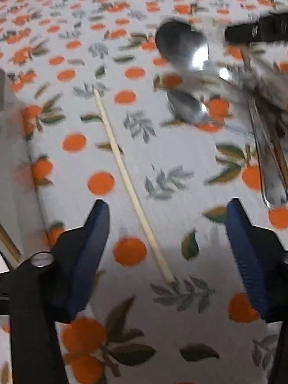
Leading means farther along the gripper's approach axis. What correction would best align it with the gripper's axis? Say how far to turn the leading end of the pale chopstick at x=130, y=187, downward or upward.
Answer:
Turn it downward by 34 degrees.
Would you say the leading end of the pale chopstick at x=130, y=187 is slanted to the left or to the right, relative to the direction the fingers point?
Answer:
To the left.
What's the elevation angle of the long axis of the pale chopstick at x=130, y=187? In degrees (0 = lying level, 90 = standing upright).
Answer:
1 degree.
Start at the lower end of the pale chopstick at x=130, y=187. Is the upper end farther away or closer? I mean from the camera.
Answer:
Farther away.
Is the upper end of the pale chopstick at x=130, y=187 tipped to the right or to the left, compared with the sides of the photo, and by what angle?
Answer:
To the left by 21 degrees.
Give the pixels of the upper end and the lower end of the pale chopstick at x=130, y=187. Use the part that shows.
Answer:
x=94, y=88 and x=170, y=283
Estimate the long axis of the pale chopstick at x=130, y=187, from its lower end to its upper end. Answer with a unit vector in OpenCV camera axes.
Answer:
x=-0.34, y=-0.81, z=0.48
